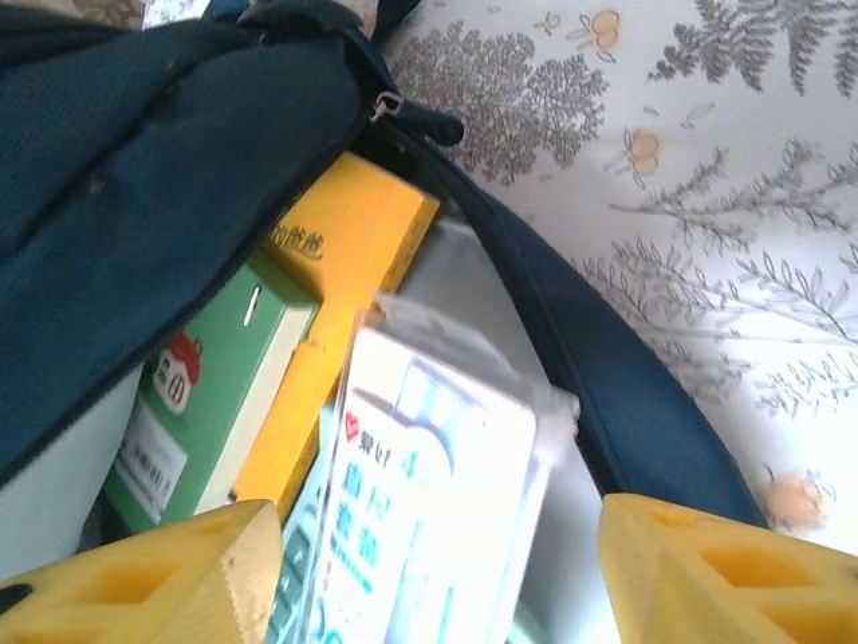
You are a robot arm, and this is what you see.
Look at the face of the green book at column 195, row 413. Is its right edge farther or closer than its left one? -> closer
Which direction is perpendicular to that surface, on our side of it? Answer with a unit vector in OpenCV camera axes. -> [-0.47, 0.04, -0.88]
